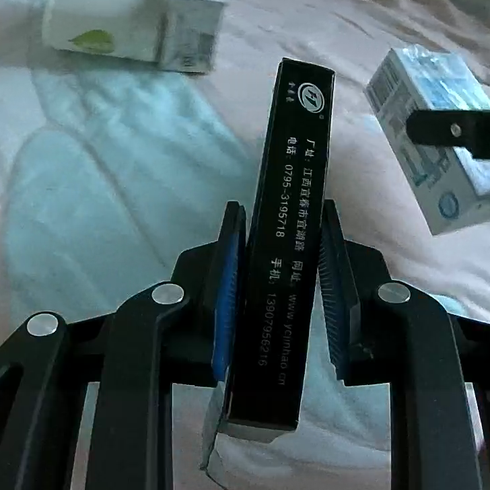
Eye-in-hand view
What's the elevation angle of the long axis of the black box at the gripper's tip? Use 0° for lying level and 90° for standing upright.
14 deg
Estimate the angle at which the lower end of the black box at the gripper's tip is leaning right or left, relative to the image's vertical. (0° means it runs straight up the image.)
8 deg left
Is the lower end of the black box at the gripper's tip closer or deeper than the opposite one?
closer
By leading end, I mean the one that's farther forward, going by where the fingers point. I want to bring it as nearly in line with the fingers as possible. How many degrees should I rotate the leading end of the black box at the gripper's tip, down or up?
turn it 43 deg down
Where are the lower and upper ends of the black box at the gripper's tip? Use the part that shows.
x=257, y=432 and x=307, y=60
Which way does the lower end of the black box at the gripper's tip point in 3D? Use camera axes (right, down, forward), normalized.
[-0.16, 0.96, -0.22]
